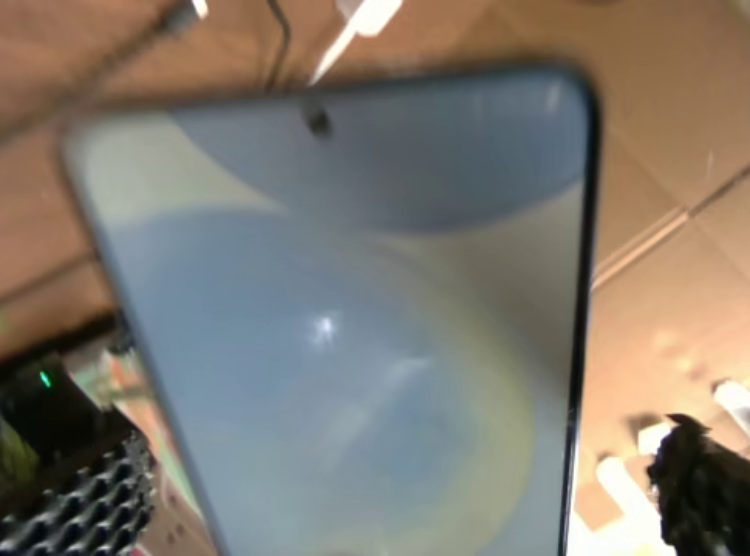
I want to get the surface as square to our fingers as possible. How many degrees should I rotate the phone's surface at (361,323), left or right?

Turn it 2 degrees right

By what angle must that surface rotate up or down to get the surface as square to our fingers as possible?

Turn it 1 degree up

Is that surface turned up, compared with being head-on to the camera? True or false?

False

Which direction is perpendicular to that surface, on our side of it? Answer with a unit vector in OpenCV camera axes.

x=-0.06, y=0.46, z=-0.89

